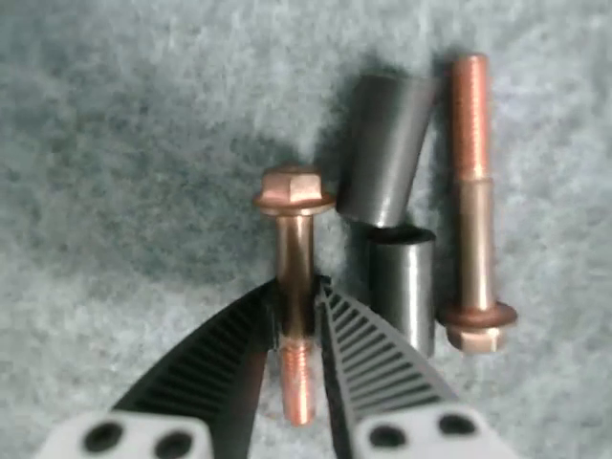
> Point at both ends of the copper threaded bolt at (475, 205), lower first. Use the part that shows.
(483, 353) and (467, 55)
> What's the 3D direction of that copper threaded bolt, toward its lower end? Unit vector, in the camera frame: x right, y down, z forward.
(0.13, 0.97, 0.20)
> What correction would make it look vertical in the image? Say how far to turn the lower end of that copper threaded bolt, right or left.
Turn it left by 3 degrees.
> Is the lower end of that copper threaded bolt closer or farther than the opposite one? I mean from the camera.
Farther.
